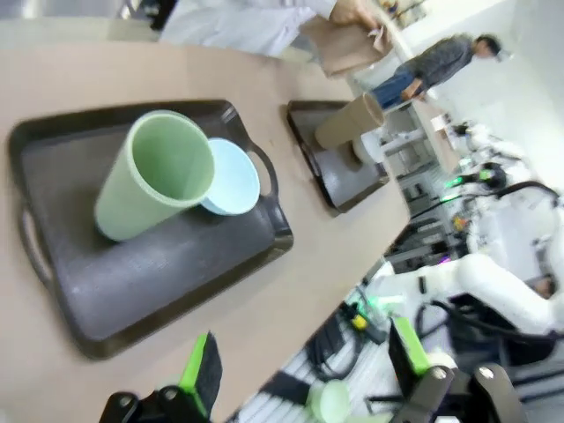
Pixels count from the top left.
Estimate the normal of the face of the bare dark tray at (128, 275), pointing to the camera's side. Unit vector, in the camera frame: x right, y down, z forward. [0.70, -0.31, -0.65]
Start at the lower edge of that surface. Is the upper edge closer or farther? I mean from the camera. Farther.
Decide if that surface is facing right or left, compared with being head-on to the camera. Right.
